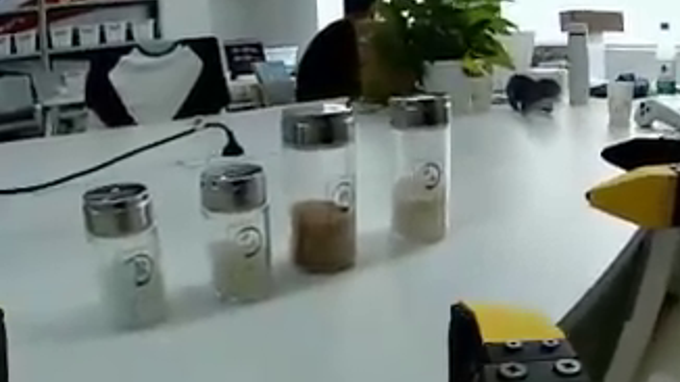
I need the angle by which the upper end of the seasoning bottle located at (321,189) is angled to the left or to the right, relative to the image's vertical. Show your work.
Ends: upper (318,105); lower (322,272)
Result: left by 2 deg
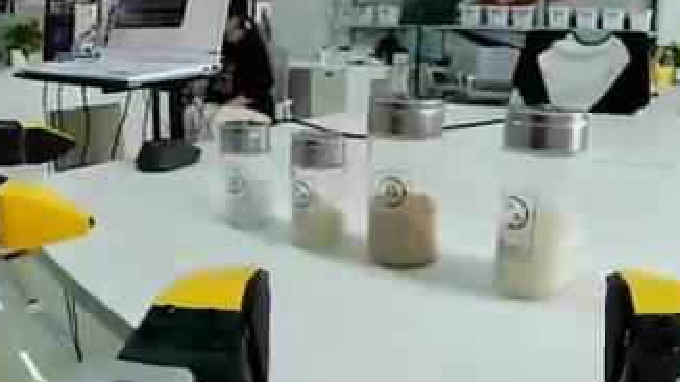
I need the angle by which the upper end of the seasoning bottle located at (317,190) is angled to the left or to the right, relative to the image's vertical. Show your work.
Ends: upper (315,130); lower (320,249)
Result: left by 2 deg
